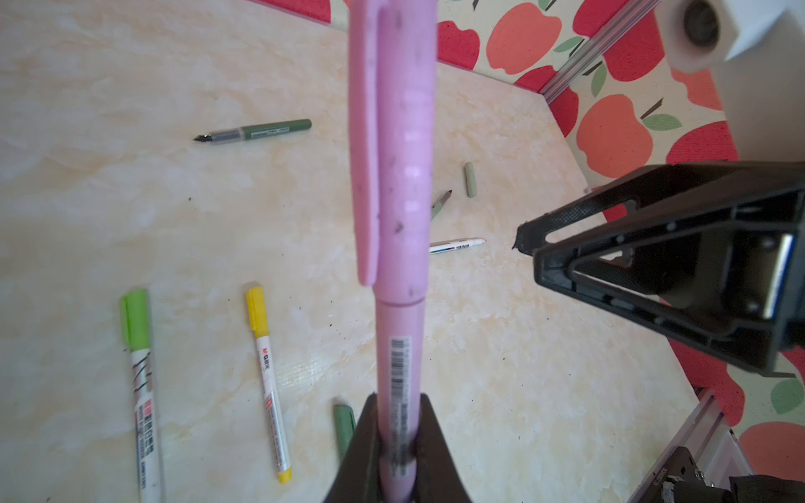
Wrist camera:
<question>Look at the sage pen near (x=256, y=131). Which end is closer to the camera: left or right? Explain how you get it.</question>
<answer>Ends: right (x=311, y=123); left (x=194, y=140)
Axis, left to right (right, down, forward): (0.72, -0.37, 0.59)
Result: The left end</answer>
